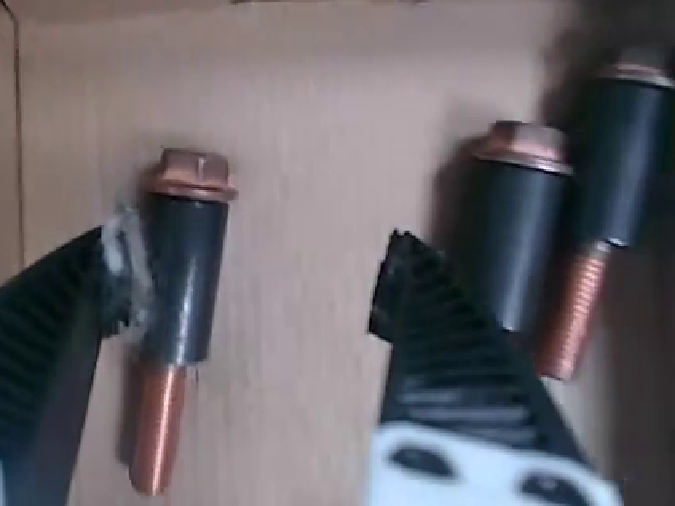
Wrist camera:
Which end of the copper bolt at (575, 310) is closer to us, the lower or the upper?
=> Upper.
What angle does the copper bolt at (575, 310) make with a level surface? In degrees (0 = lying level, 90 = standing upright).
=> 7°.
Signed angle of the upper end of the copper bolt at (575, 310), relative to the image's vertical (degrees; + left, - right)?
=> -16
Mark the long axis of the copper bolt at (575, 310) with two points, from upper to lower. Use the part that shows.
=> (595, 242) and (554, 380)
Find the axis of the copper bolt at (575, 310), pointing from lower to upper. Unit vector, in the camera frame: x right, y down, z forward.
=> [0.27, -0.94, -0.19]
